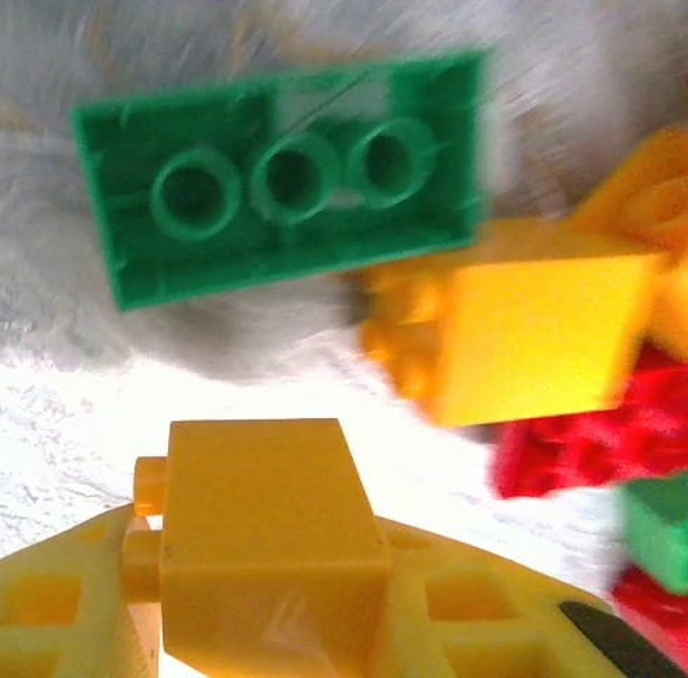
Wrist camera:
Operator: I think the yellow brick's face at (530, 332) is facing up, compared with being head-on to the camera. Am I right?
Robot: No
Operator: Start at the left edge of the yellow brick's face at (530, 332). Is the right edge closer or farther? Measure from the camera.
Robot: Farther
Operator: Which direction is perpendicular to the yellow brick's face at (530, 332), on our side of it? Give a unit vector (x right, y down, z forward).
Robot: [0.34, 0.41, -0.85]
